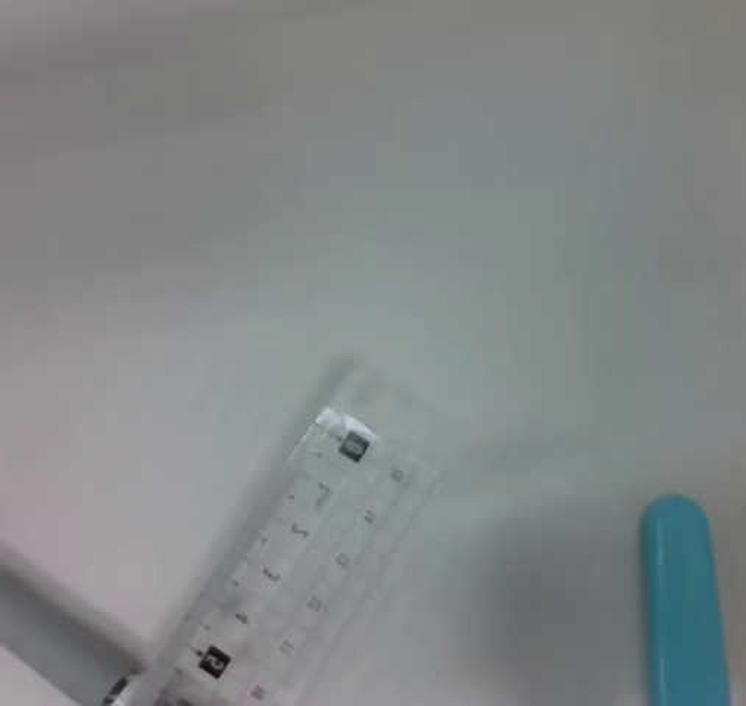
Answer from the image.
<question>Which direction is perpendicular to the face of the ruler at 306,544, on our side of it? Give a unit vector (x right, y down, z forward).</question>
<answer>(-0.07, -0.28, -0.96)</answer>
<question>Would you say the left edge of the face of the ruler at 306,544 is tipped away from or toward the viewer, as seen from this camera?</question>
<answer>away</answer>
